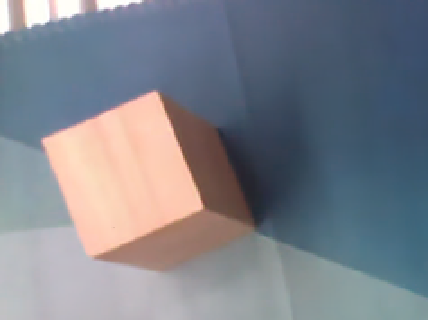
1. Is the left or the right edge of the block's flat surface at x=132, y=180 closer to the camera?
right
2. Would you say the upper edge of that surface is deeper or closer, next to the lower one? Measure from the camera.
deeper
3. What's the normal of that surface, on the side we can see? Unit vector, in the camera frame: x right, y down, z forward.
(-0.42, -0.21, -0.88)
